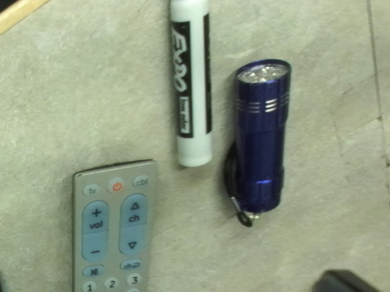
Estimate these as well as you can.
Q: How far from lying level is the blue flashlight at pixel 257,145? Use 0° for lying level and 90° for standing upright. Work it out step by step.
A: Ends: upper 259,60; lower 255,226
Axis, lower to upper (right, down, forward): [-0.08, -0.85, -0.51]
Up: [0.46, 0.43, -0.78]
Result: 0 degrees.
